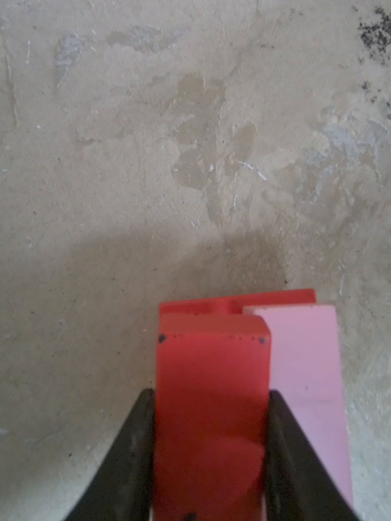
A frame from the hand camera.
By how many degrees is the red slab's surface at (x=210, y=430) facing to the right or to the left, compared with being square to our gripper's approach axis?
0 degrees

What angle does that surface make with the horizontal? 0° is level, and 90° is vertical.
12 degrees

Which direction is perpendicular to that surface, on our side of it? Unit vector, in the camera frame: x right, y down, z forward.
(-0.03, 0.06, -1.00)

